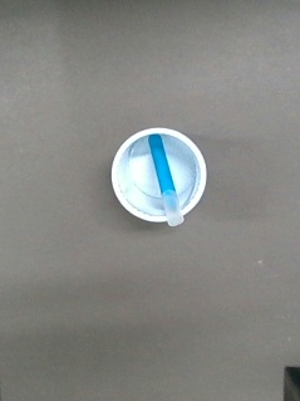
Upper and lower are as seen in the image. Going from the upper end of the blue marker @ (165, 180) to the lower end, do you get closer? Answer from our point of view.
Yep.
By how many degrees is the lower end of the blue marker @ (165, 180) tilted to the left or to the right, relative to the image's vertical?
Right by 14 degrees.
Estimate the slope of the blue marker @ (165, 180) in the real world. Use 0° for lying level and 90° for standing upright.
49 degrees.
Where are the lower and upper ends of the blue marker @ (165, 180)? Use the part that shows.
(177, 225) and (153, 134)
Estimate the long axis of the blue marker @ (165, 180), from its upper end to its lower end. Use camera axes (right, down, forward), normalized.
x=0.16, y=0.72, z=-0.68
